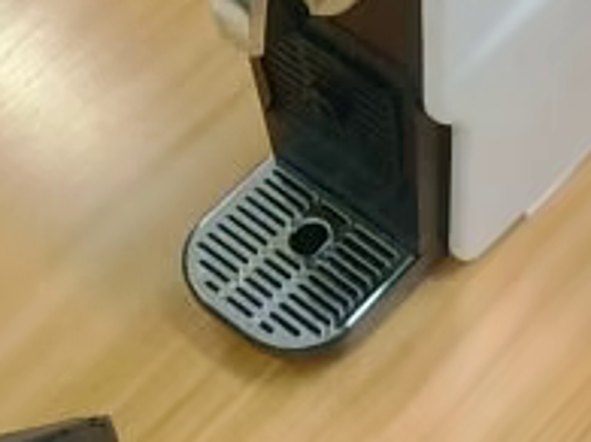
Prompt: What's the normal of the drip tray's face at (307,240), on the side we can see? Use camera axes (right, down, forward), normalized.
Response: x=-0.09, y=-0.56, z=-0.83

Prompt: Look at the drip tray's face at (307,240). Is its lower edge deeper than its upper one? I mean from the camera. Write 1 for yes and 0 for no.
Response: 0

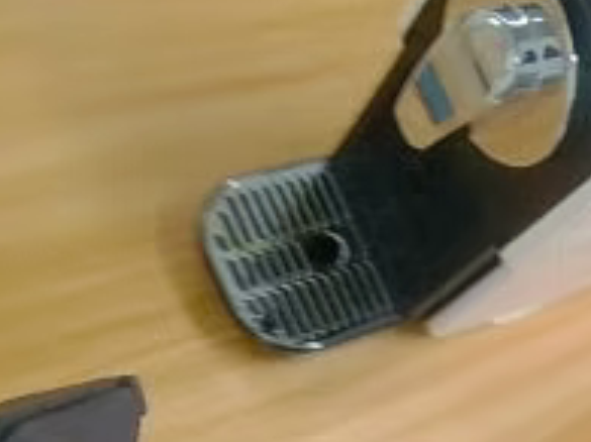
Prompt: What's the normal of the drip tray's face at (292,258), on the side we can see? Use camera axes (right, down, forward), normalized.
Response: x=0.35, y=-0.37, z=-0.86

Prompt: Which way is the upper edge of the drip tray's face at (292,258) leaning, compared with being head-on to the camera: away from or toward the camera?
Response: away

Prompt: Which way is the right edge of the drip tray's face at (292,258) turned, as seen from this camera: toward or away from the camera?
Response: away

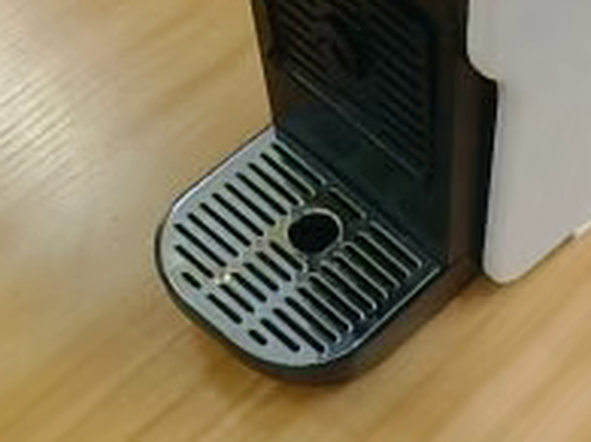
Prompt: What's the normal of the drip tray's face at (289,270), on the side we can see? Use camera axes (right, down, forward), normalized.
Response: x=-0.06, y=-0.61, z=-0.79

